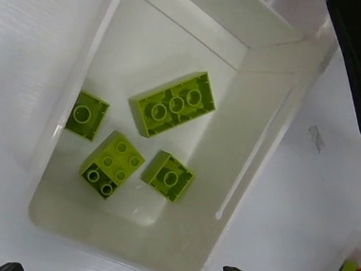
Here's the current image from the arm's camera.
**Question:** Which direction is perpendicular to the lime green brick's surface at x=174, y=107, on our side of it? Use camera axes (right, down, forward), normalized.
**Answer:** [0.44, 0.11, -0.89]

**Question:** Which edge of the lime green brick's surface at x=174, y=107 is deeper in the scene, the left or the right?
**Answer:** the right edge

